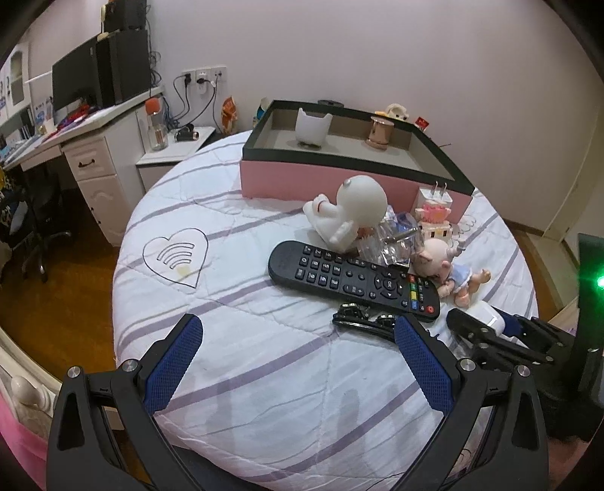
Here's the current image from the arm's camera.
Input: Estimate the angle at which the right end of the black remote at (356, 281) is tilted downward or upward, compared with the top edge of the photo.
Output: down by 15 degrees
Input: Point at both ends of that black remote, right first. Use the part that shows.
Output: (442, 303) and (269, 257)
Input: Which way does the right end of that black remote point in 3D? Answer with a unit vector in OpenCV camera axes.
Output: [0.96, 0.27, -0.05]
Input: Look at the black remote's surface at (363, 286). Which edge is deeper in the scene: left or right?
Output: right
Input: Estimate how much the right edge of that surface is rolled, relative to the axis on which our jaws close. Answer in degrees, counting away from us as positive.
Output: 7
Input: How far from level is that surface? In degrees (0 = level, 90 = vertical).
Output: 4 degrees
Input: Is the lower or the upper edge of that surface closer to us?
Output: lower
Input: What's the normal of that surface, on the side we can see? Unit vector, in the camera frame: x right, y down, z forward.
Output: [0.15, -0.69, -0.71]
